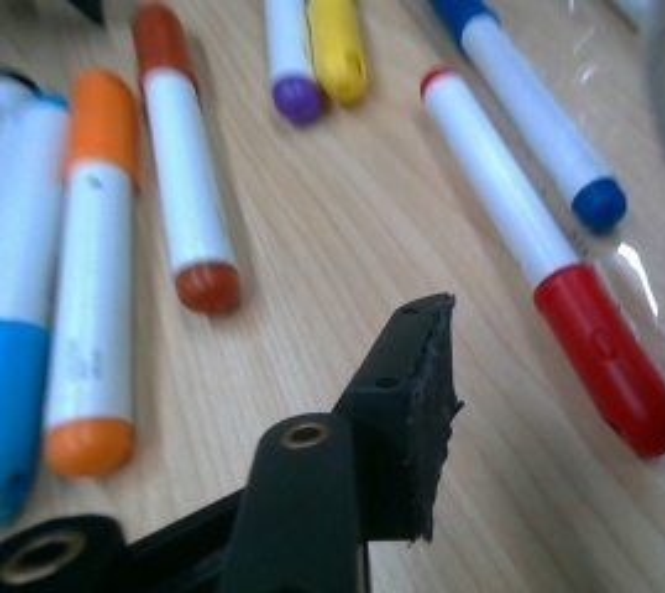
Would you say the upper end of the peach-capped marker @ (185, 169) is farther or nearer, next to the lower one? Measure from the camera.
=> farther
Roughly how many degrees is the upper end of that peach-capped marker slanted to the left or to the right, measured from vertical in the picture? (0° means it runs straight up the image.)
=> to the left by 11°
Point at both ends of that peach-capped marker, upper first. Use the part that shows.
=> (153, 3) and (212, 312)
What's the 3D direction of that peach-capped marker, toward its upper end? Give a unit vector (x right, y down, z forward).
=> x=-0.24, y=-0.79, z=0.56
